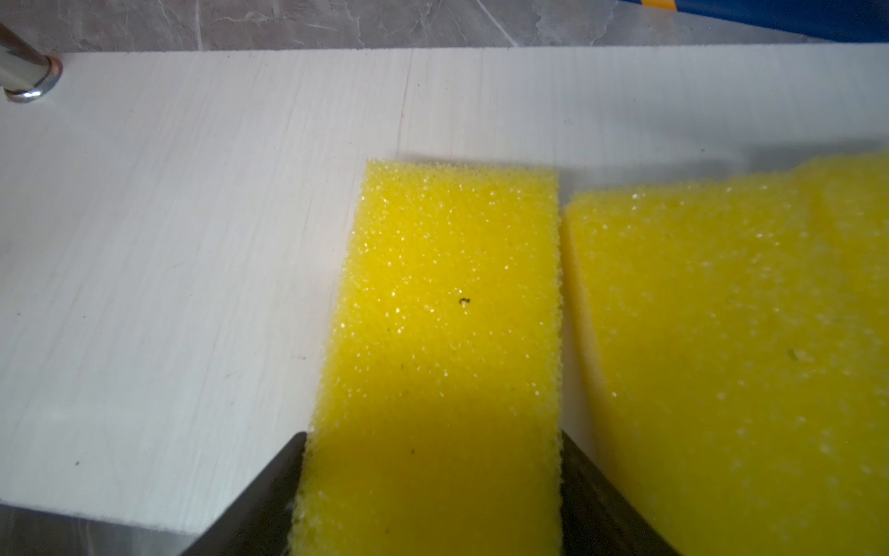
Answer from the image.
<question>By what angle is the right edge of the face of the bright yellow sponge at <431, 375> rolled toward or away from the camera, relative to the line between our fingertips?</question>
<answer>2 deg toward</answer>
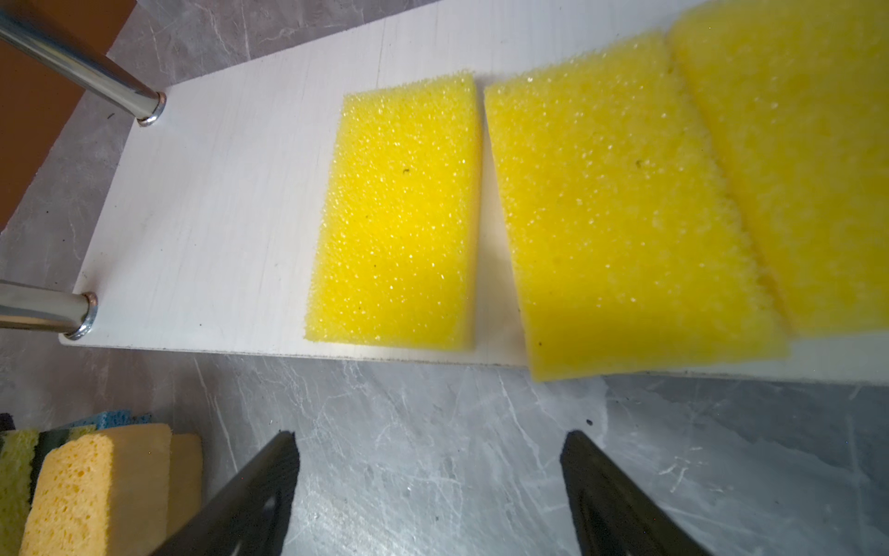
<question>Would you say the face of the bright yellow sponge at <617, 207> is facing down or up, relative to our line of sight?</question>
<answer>Up</answer>
